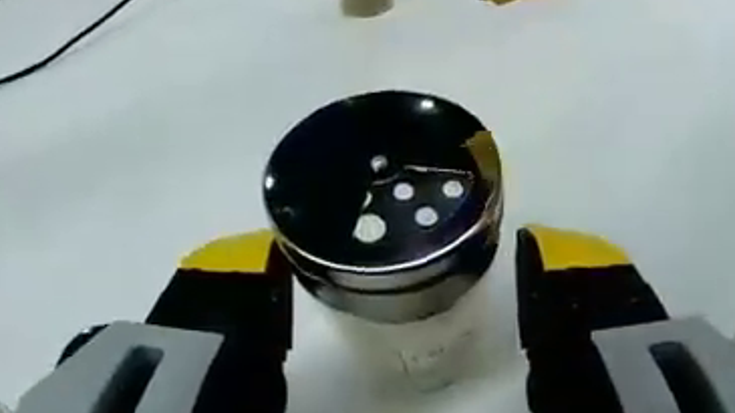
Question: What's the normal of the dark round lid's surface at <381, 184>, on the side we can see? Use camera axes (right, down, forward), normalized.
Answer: x=-0.14, y=-0.55, z=-0.82

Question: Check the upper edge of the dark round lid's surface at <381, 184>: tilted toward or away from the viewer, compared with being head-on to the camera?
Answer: Away from the viewer.

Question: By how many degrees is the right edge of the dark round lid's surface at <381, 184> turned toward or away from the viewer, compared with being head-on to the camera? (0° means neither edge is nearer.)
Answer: 8° toward the viewer.

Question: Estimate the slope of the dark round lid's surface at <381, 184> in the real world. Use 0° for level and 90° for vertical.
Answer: 2°.

